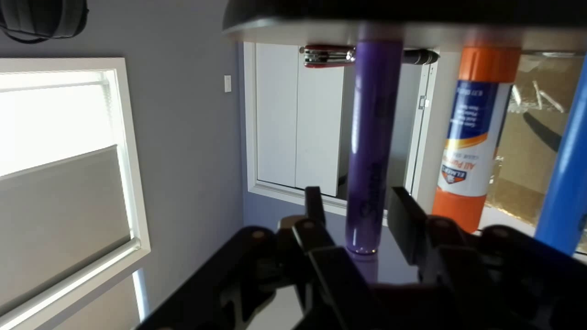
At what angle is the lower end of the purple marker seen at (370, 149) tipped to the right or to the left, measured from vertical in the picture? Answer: left by 5 deg
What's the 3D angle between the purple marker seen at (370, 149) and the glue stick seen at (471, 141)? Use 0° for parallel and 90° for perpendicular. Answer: 5 deg
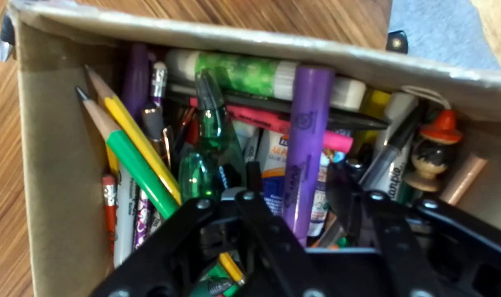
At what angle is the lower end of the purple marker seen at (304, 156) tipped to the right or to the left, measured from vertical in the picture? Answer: left by 6 deg
